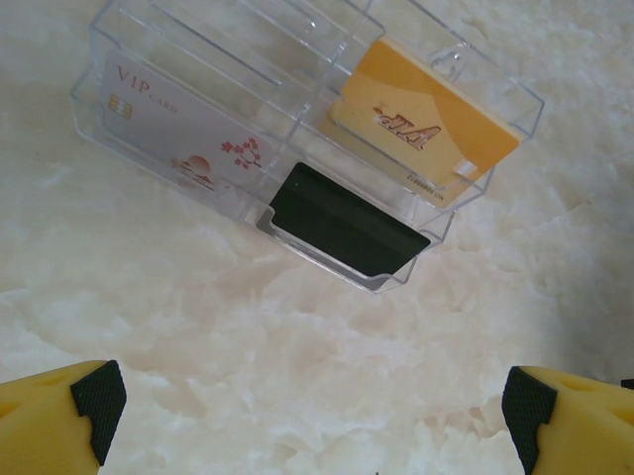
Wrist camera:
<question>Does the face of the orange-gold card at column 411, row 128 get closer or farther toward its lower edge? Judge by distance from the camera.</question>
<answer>farther</answer>
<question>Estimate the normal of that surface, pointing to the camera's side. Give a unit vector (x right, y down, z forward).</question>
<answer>[-0.20, 0.70, -0.69]</answer>
